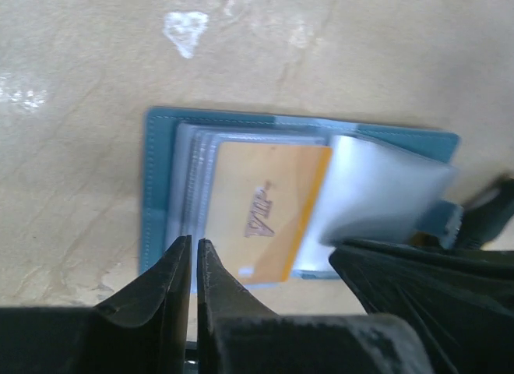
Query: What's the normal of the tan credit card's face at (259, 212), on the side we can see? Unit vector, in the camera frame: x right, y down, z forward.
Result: (0.31, 0.51, -0.80)
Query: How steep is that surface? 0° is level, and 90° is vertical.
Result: 1 degree
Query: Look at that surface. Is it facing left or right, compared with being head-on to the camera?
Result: right
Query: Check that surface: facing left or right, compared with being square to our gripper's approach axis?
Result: right
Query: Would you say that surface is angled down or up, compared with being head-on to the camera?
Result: down
